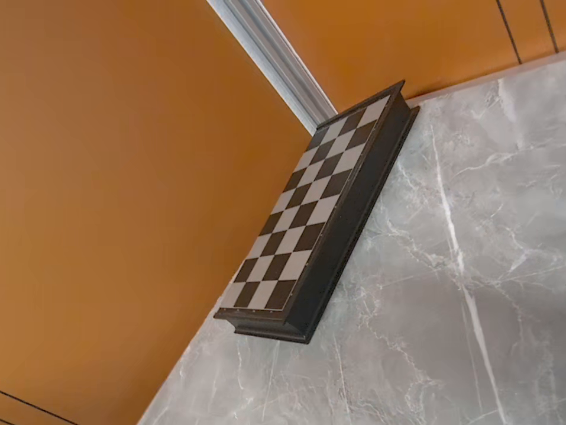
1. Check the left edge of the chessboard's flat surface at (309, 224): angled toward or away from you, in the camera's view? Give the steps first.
Normal (right, down, forward): [-0.67, -0.64, -0.37]
Result: away
